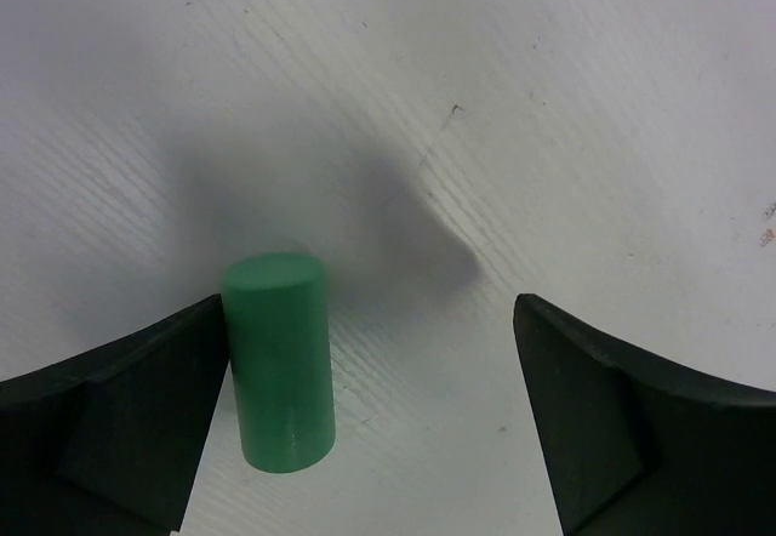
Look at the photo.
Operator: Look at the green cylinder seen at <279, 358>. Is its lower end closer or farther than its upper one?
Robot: Farther
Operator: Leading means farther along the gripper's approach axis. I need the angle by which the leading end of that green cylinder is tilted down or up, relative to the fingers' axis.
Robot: 53 degrees up
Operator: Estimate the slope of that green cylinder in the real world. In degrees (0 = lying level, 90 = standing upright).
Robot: 5 degrees
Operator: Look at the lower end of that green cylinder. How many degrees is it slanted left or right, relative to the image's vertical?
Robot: 5 degrees right
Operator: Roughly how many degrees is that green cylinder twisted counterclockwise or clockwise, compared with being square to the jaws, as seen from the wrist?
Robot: 3 degrees counterclockwise
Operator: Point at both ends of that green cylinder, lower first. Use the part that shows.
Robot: <290, 472> and <270, 253>
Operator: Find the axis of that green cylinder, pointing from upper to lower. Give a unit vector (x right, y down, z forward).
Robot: (0.04, 0.97, 0.24)
